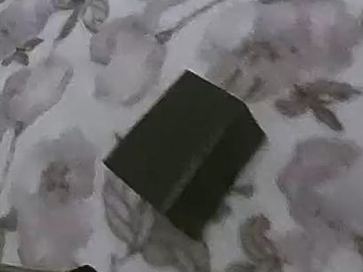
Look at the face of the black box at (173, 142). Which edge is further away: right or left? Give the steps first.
Normal (right, down, forward): [-0.45, -0.55, -0.70]
Result: Left
